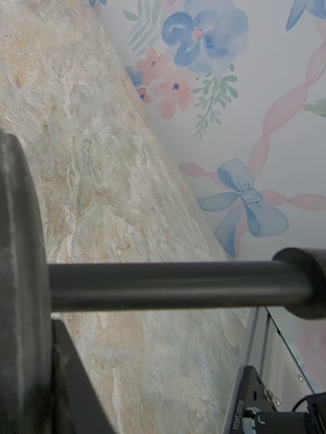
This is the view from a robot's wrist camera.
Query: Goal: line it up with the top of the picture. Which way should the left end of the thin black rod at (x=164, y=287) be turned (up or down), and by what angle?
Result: Turn it up by 2°
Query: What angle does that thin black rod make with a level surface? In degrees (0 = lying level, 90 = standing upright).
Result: 35°
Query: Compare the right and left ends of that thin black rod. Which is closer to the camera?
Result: Left
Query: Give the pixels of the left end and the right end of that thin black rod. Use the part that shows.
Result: (x=49, y=290) and (x=310, y=282)
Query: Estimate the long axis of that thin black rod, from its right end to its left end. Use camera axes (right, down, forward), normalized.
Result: x=-0.87, y=0.04, z=-0.49
